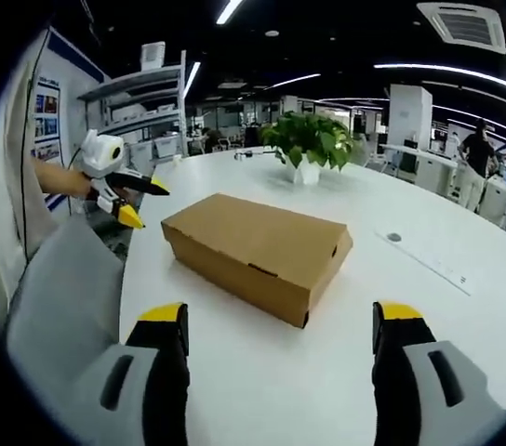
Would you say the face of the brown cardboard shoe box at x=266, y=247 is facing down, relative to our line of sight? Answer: No.
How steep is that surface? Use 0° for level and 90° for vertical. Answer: 1 degree.
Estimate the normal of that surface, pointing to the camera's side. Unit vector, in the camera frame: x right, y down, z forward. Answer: x=-0.08, y=-0.87, z=-0.49
